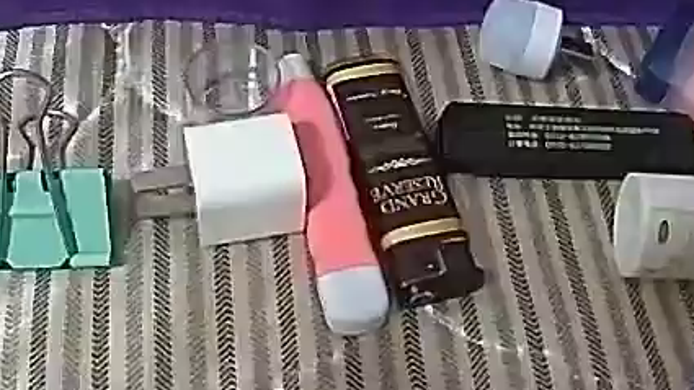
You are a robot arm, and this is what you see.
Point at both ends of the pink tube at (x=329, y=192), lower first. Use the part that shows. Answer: (x=361, y=332) and (x=296, y=52)
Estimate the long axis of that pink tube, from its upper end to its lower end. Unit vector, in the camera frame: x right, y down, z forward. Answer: x=0.20, y=0.83, z=-0.53
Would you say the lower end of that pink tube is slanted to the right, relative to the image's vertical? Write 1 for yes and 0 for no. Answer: 1
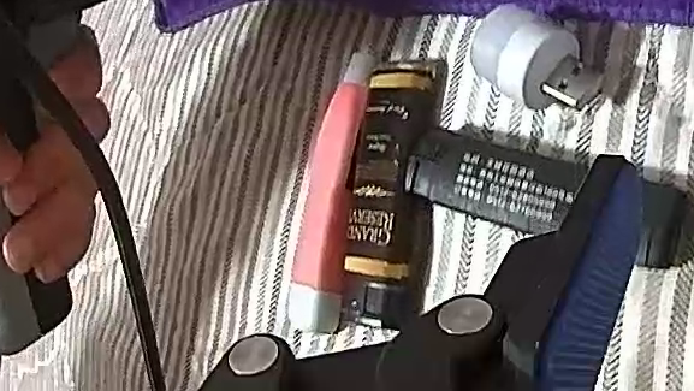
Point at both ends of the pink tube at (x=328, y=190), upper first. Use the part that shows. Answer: (x=358, y=51) and (x=310, y=332)
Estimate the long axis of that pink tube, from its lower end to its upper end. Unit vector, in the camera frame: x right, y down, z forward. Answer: x=0.20, y=-0.97, z=0.13
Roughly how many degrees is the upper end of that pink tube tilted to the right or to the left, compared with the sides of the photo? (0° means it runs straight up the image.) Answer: to the right by 10°
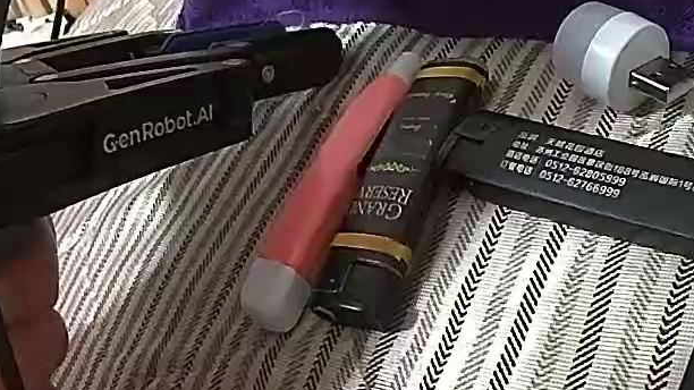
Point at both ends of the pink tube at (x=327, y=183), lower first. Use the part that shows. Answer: (x=259, y=324) and (x=409, y=49)
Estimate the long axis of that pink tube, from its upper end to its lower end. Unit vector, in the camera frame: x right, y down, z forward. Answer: x=-0.46, y=0.78, z=-0.42
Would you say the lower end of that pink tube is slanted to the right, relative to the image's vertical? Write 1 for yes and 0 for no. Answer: 0
